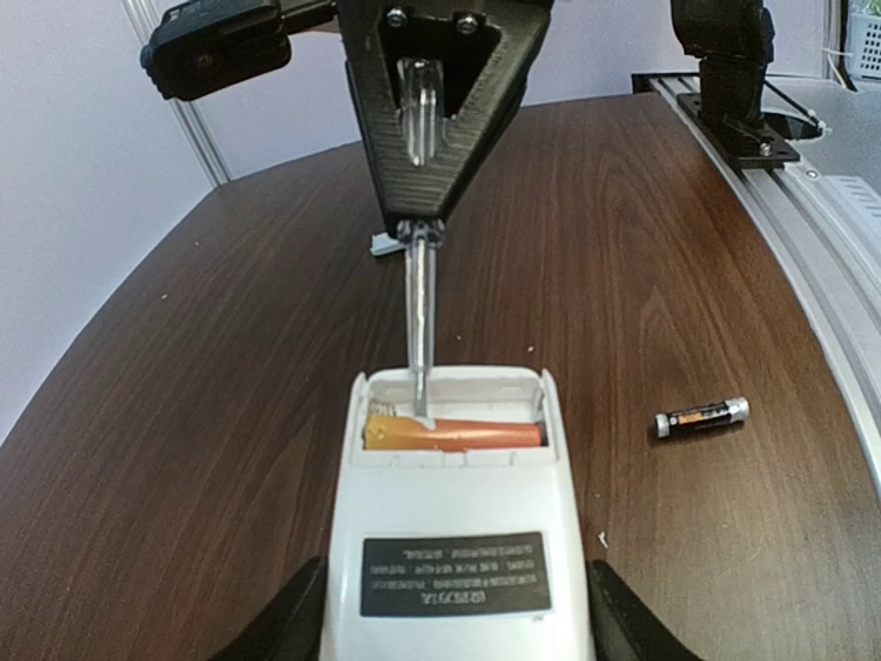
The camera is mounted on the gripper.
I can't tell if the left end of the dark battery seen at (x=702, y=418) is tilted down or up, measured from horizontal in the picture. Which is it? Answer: down
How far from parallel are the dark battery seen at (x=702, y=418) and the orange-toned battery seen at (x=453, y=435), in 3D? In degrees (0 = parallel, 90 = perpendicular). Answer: 13 deg
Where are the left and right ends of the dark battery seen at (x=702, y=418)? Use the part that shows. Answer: (x=655, y=426) and (x=749, y=408)
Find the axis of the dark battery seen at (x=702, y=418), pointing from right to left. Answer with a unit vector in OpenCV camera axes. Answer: (-0.96, 0.16, 0.22)
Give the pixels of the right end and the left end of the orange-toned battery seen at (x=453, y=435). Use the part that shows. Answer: (x=541, y=435) and (x=365, y=433)
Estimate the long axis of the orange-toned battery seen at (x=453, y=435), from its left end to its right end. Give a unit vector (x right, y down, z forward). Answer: (1.00, 0.00, -0.06)
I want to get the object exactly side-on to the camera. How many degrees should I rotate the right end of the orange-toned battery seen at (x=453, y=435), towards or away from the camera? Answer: turn it away from the camera by 2 deg
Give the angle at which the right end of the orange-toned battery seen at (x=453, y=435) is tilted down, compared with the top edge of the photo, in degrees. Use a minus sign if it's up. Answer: 1
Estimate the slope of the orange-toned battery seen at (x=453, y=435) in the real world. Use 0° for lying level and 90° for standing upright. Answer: 14 deg
